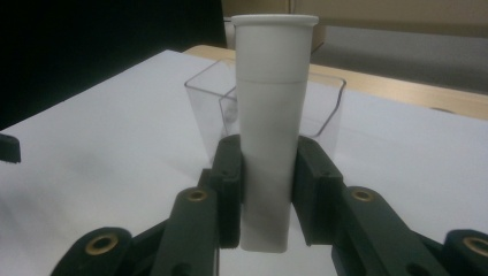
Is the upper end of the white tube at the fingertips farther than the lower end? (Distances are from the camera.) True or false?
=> False
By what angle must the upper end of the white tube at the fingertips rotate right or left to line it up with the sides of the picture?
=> Turn it 4° left
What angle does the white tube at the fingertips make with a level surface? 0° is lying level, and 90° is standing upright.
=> 70°
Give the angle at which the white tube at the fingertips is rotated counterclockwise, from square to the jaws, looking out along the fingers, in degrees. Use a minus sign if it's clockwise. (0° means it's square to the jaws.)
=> -1
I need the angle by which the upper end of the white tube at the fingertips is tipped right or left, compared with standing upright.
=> 8° right
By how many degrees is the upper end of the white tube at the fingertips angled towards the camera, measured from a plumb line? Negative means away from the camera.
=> -19
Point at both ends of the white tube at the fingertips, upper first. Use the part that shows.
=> <278, 15> and <262, 251>
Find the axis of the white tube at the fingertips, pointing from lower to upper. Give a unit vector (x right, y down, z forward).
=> [0.02, -0.93, -0.38]
